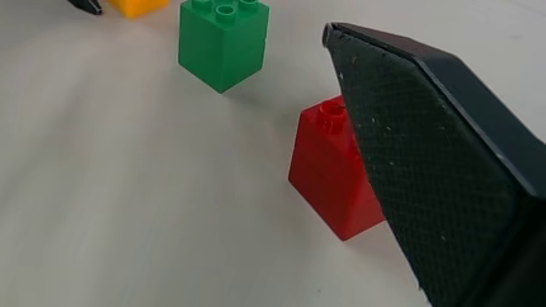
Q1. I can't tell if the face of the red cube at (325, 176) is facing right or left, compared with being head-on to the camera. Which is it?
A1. left

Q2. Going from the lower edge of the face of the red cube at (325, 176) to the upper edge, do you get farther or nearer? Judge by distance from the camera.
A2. nearer

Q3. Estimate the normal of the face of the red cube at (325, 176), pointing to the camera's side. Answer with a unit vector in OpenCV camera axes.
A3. [-0.80, 0.34, -0.49]

